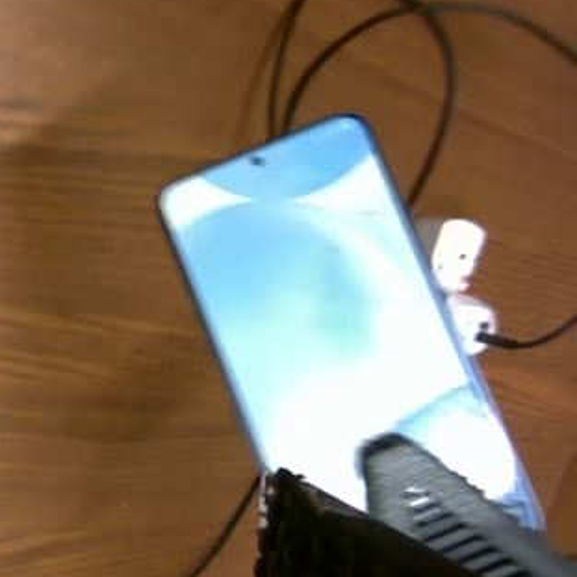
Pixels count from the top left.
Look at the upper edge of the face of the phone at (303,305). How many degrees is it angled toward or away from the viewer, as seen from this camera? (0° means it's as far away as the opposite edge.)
4 degrees toward the viewer
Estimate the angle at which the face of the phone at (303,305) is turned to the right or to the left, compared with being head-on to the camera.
11 degrees to the right
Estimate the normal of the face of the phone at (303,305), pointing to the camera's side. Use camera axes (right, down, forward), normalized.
x=0.17, y=0.05, z=-0.98
